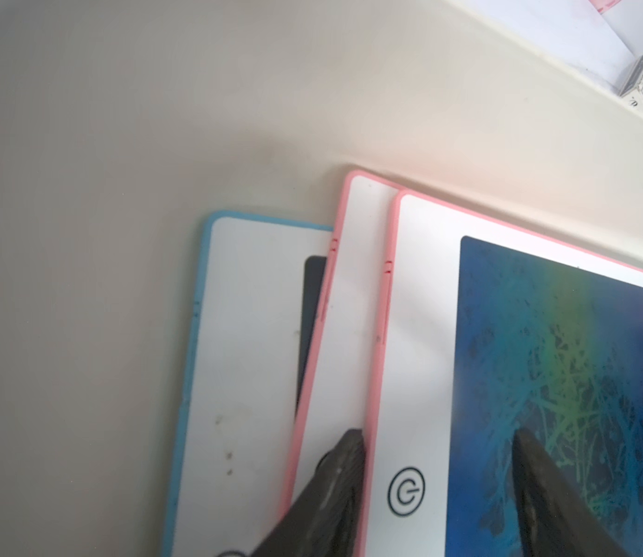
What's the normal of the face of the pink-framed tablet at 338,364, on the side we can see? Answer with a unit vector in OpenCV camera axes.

(0.05, -0.23, -0.97)

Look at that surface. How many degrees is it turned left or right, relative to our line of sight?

5 degrees right

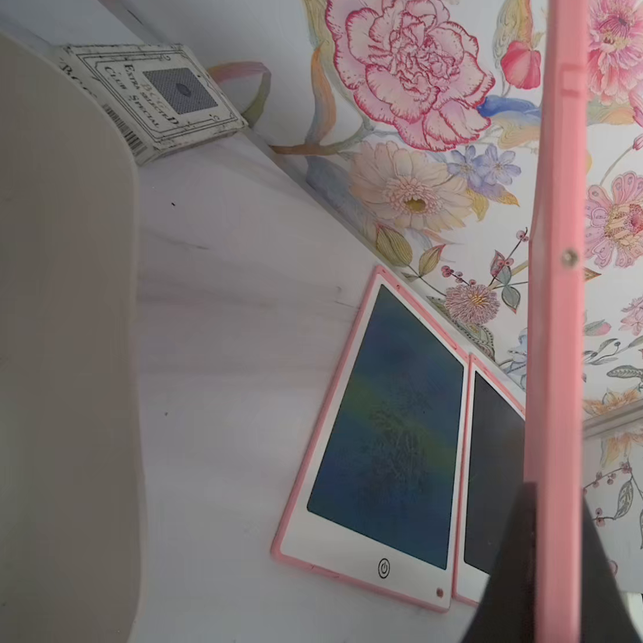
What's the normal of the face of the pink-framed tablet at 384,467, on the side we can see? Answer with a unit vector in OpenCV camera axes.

(0.66, -0.35, -0.67)

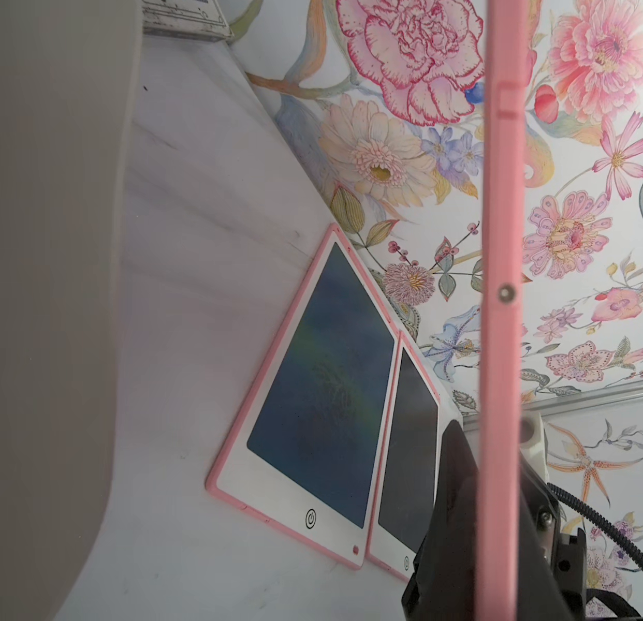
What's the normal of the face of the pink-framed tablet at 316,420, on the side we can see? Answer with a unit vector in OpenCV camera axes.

(0.83, -0.21, -0.52)

